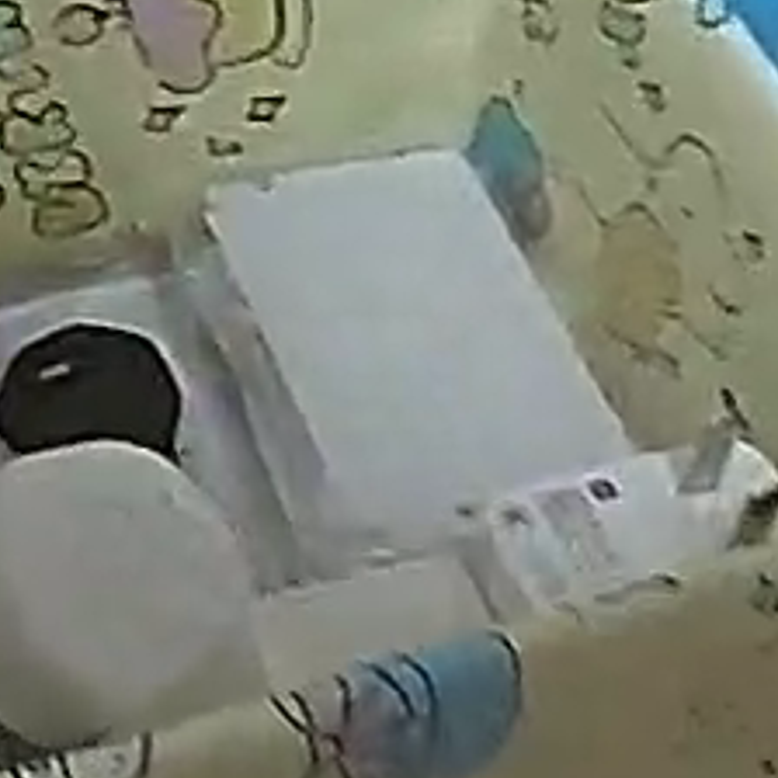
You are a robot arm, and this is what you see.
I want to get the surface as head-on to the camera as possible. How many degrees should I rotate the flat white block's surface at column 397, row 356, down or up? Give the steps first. Normal (right, down, forward): x=0.17, y=-0.65, z=-0.74
Result: Turn it 42° down
